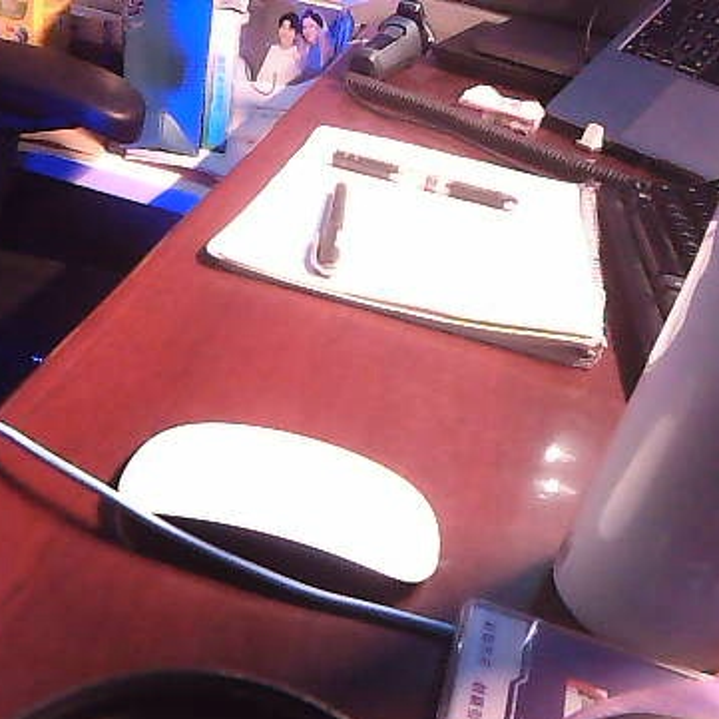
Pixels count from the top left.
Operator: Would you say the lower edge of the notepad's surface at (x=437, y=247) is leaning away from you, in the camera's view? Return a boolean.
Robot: False
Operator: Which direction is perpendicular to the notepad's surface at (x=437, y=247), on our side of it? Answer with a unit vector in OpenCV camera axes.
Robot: x=0.21, y=-0.86, z=-0.47
